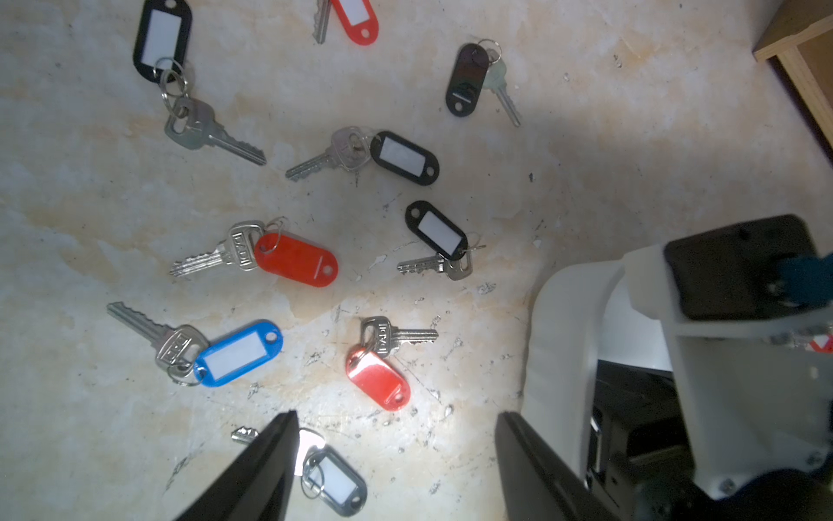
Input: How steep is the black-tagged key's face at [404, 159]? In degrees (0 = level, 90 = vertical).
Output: 2°
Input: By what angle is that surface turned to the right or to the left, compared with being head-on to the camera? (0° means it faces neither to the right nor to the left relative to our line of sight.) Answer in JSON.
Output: {"direction": "right", "degrees": 16}
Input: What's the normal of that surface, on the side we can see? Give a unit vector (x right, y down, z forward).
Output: x=0.31, y=-0.02, z=-0.95
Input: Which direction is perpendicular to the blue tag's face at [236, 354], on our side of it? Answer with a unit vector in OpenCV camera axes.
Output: x=0.29, y=0.00, z=-0.96
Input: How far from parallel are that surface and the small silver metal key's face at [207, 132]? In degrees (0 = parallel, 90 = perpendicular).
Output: 1°
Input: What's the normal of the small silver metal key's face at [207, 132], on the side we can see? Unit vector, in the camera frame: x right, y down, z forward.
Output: x=0.28, y=0.00, z=-0.96
